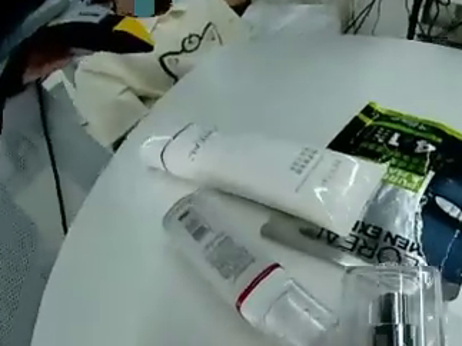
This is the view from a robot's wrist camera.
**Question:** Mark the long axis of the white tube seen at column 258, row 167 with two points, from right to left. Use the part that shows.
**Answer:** column 373, row 203 and column 142, row 144

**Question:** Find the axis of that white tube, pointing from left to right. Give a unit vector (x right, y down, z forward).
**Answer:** x=0.82, y=0.24, z=-0.52

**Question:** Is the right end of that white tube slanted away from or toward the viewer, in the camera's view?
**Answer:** toward the viewer

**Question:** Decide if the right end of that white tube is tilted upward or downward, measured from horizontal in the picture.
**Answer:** downward

